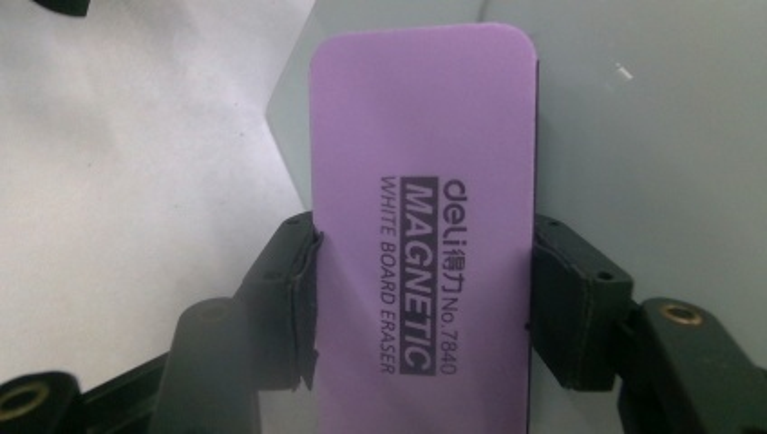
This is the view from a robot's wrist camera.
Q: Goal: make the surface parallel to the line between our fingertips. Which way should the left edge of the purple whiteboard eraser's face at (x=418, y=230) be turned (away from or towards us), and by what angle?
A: Turn it 10° towards us
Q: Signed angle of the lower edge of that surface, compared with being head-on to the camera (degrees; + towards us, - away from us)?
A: -5
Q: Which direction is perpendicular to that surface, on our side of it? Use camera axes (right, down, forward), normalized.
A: [-0.16, 0.05, -0.99]
